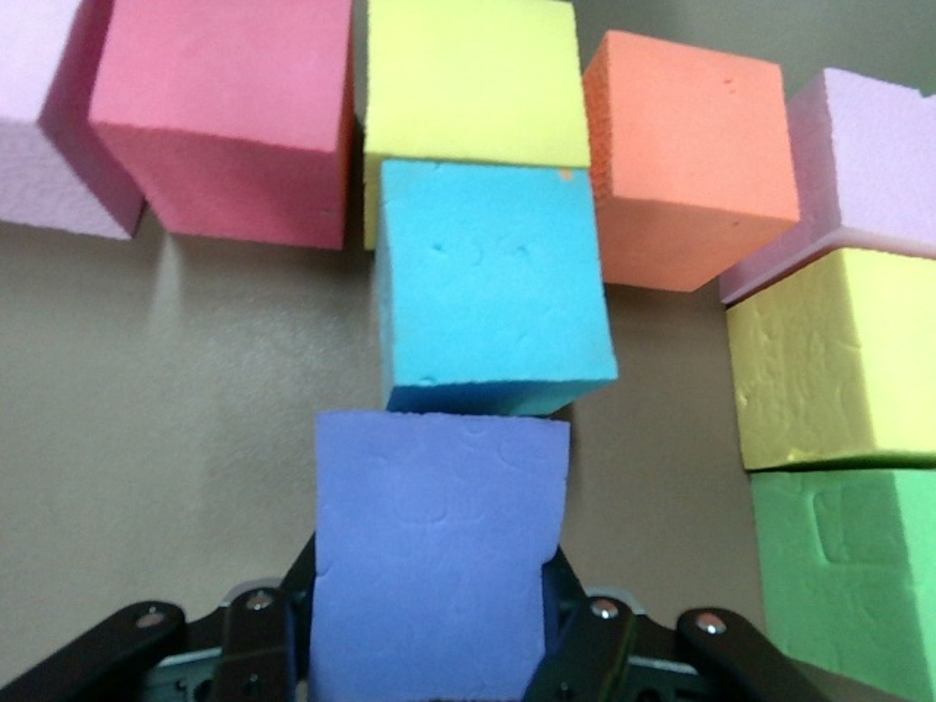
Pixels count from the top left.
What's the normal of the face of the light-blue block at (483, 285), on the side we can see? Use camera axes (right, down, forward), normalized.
x=0.20, y=-0.30, z=-0.93

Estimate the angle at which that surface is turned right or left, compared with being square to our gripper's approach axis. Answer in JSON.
{"direction": "right", "degrees": 13}

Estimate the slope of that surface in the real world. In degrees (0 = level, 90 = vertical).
3 degrees.

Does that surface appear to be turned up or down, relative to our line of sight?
Up.

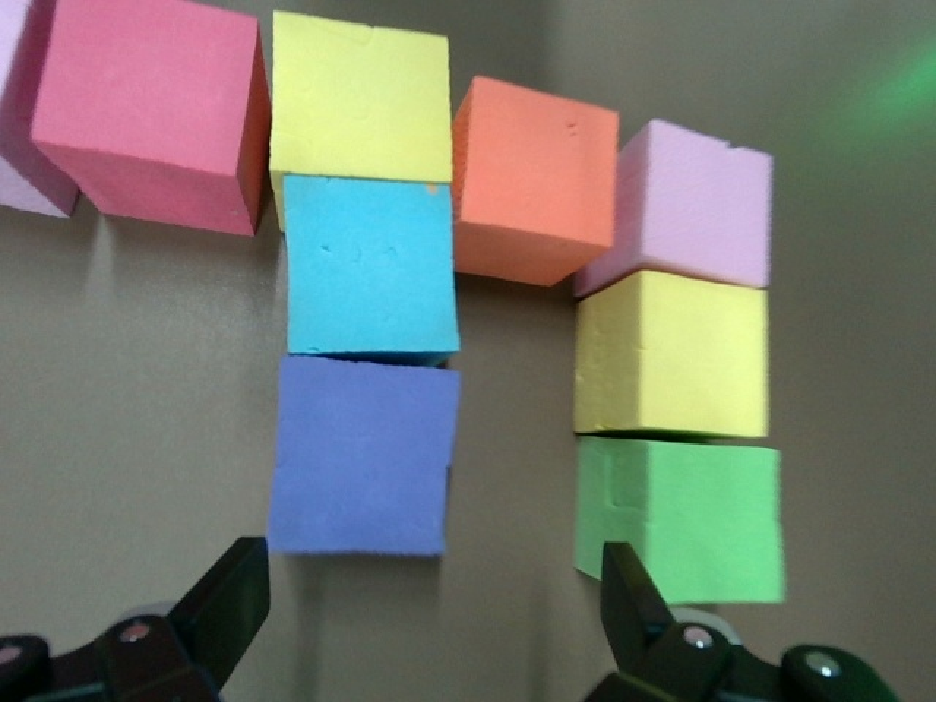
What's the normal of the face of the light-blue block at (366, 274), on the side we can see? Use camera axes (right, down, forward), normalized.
x=0.26, y=-0.15, z=-0.95

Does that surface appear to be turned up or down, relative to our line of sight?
Up.

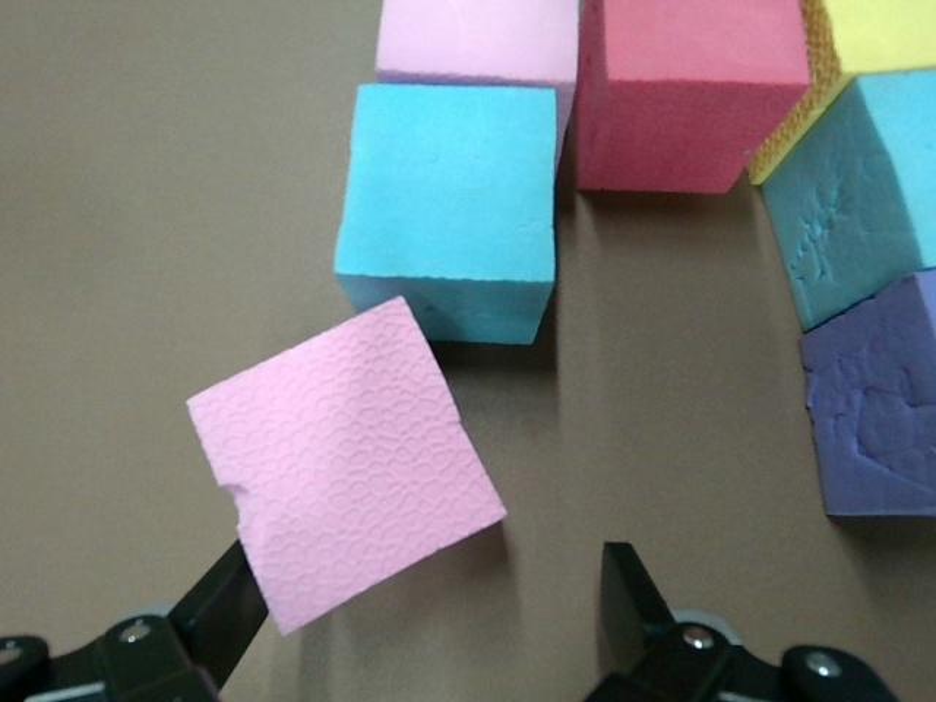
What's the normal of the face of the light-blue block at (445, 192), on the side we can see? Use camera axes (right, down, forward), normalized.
x=-0.02, y=-0.27, z=-0.96

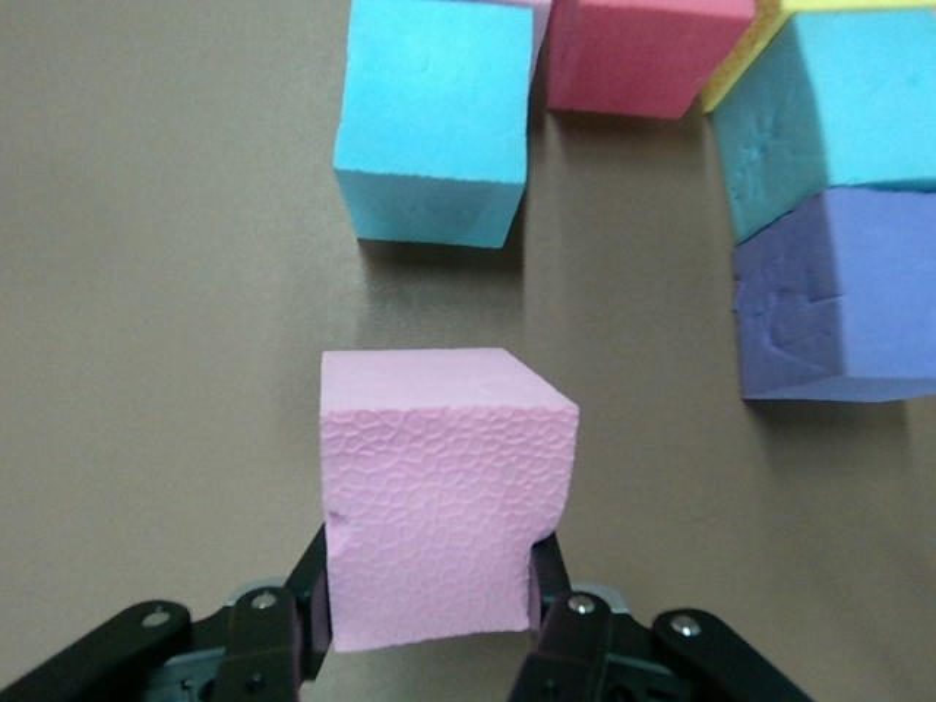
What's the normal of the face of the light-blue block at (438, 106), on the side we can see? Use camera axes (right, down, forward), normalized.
x=0.06, y=-0.16, z=-0.99

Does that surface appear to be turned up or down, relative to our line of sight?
Up.

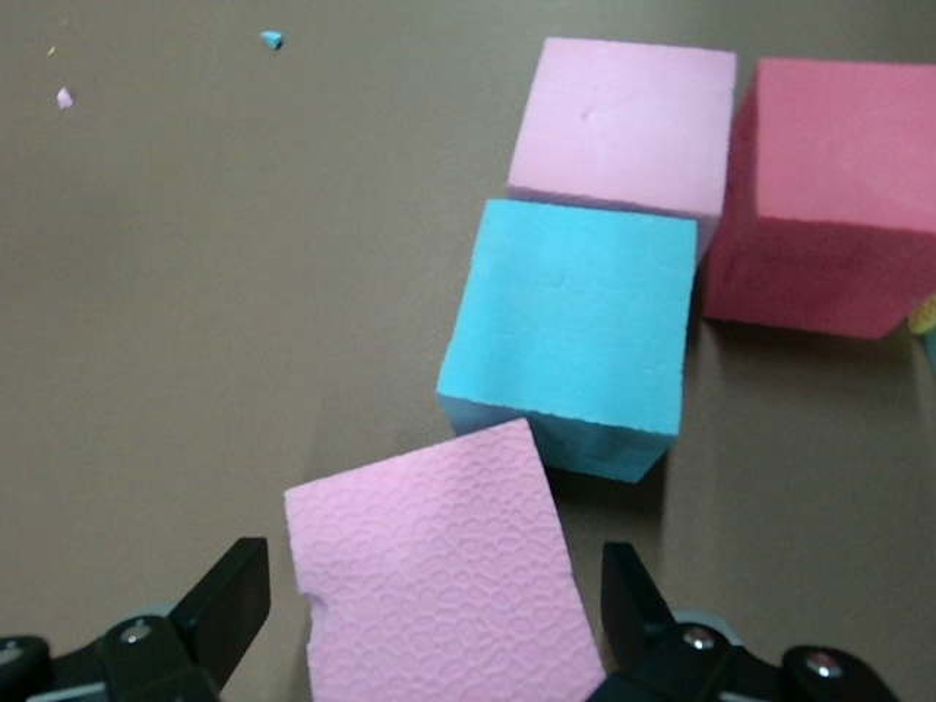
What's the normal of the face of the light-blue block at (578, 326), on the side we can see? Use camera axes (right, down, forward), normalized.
x=-0.11, y=-0.40, z=-0.91

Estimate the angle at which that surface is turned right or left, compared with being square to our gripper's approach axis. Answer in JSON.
{"direction": "left", "degrees": 6}

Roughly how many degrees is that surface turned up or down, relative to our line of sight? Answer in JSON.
{"direction": "up", "degrees": 26}

